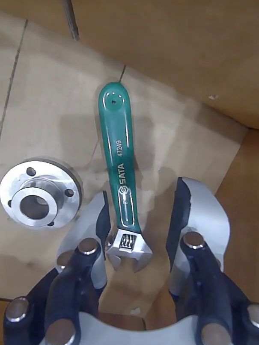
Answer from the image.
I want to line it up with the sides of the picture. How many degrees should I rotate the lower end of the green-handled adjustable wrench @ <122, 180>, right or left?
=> Turn it 5° left.
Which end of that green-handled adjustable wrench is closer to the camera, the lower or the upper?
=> Upper.
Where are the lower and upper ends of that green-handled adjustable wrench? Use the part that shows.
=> <131, 272> and <114, 82>
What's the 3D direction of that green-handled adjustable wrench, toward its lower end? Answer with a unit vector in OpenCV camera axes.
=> [0.07, 0.95, 0.30]
